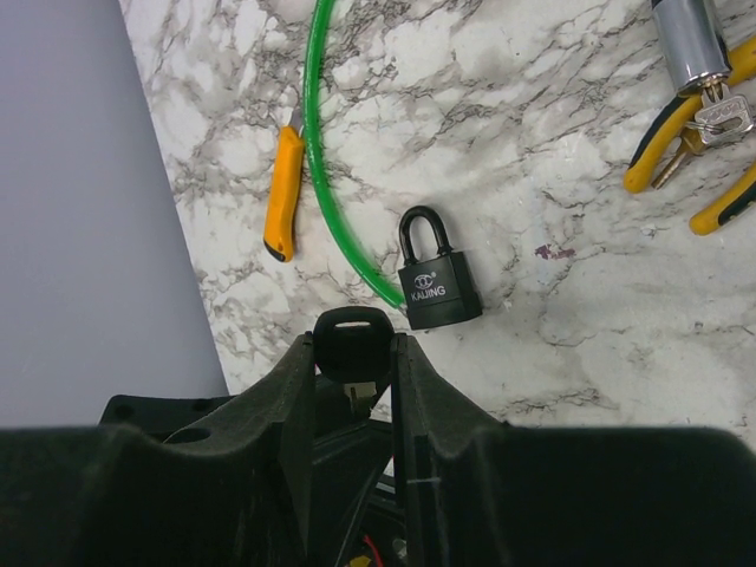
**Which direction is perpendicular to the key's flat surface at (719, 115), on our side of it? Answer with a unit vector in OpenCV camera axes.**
(-0.66, 0.15, -0.73)

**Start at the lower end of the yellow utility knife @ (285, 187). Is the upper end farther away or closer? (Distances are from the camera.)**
Closer.

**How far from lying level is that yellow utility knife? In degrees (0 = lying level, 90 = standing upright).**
4 deg.

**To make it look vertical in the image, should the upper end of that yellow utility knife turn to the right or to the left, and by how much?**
Turn it 8 deg to the left.

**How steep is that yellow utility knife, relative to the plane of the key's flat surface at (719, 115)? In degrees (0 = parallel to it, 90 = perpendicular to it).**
3 deg.

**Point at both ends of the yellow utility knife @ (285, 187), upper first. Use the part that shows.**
(295, 109) and (275, 260)

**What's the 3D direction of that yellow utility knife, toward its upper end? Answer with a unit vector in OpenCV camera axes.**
(0.22, -0.87, -0.44)

